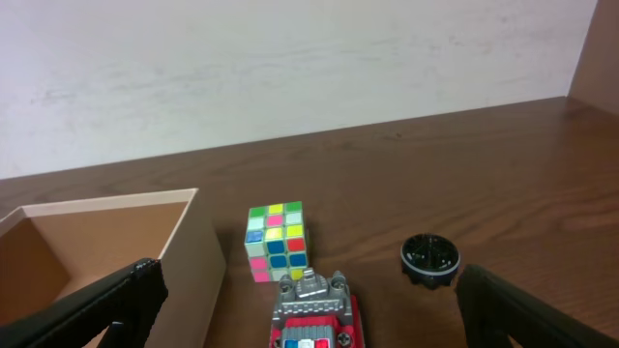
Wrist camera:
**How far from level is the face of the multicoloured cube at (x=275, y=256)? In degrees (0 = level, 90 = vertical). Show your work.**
Normal (right, down, forward): (0.02, 0.52, -0.85)
Up: (-0.13, -0.85, -0.51)
Result: 89 degrees

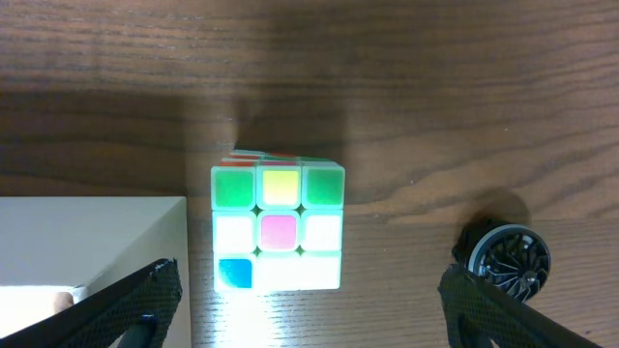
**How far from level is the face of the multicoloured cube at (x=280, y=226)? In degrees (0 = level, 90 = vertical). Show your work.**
Normal (right, down, forward): (0.13, 0.15, -0.98)
Up: (0.11, 0.15, -0.98)
Result: 1 degree

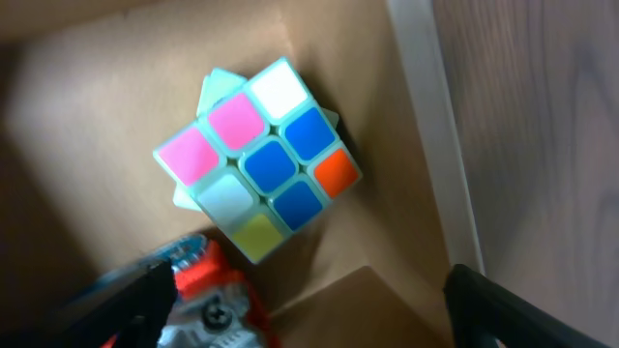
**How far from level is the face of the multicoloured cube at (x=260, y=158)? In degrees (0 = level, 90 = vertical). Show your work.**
Normal (right, down, forward): (0.31, 0.20, -0.93)
Up: (0.30, 0.21, -0.93)
Result: 1 degree

